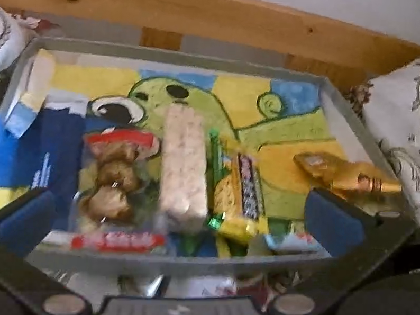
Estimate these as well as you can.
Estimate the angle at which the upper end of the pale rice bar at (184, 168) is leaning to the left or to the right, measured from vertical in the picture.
1° to the right
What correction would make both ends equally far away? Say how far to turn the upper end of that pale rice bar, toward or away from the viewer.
turn it 46° toward the viewer
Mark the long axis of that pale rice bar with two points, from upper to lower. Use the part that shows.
(185, 103) and (183, 233)
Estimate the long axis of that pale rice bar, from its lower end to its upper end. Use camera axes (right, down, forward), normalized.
(-0.04, -0.69, 0.72)
